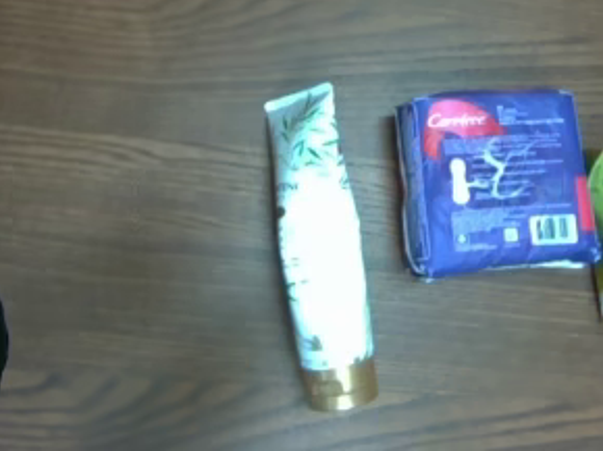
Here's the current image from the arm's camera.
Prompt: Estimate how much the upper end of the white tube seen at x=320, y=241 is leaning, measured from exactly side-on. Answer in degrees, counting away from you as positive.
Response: -4

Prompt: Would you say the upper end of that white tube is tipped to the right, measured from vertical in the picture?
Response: No.

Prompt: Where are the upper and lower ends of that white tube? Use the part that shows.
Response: x=294, y=88 and x=347, y=409

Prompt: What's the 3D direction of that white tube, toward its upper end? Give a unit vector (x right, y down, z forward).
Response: (-0.17, -0.99, -0.04)

